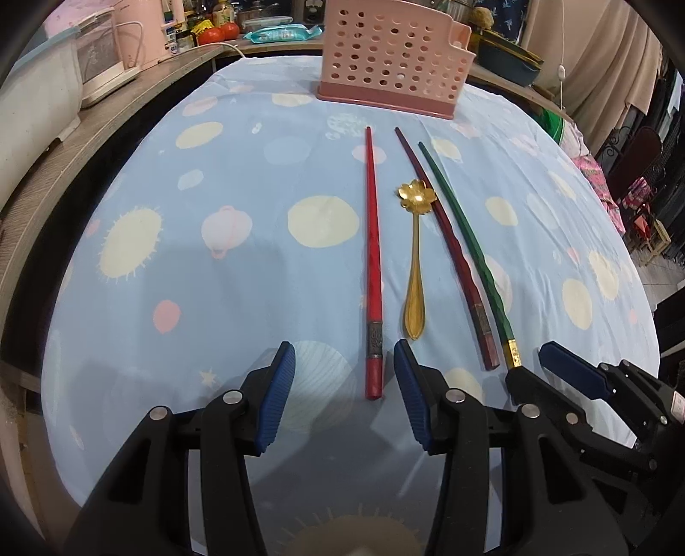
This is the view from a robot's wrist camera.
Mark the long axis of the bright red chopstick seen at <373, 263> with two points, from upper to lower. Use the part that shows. <367, 126> and <373, 400>
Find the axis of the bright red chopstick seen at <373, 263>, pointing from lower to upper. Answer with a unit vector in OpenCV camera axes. x=0.05, y=-0.86, z=0.50
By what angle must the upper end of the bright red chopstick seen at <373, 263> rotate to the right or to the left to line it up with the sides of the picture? turn it right by 1°
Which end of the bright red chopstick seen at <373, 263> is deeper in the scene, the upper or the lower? upper
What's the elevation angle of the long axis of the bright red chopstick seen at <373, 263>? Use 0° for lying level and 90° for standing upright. 1°
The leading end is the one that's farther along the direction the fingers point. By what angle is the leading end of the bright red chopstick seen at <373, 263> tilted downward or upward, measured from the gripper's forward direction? up by 44°
